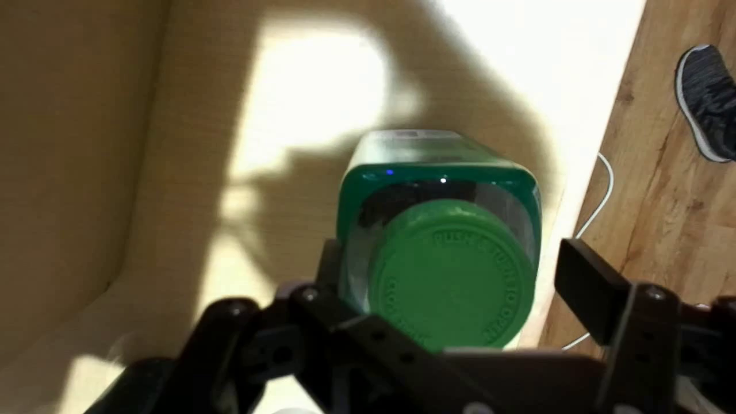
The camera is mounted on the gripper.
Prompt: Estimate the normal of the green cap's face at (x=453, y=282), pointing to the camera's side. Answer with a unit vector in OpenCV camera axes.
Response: [0.00, 0.22, -0.97]

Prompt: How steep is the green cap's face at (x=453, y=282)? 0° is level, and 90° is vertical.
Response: 2 degrees

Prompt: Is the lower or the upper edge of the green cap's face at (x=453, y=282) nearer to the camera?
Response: The upper edge

